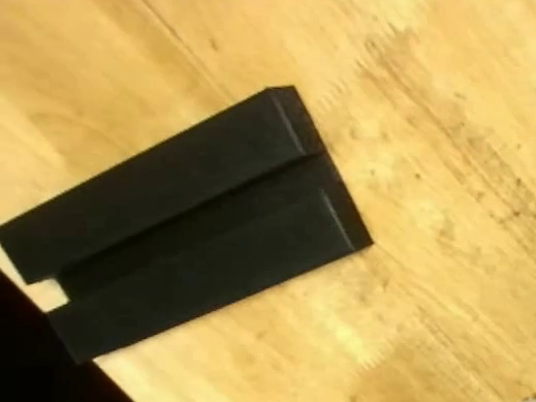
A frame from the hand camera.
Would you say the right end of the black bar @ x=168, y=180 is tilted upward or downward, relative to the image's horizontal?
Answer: Upward
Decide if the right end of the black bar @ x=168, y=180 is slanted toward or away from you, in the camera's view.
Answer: Toward me
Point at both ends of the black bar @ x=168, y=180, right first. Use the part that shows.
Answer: x=307, y=109 and x=8, y=262
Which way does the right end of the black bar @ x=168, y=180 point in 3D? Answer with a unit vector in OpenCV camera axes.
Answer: (0.68, -0.38, -0.62)
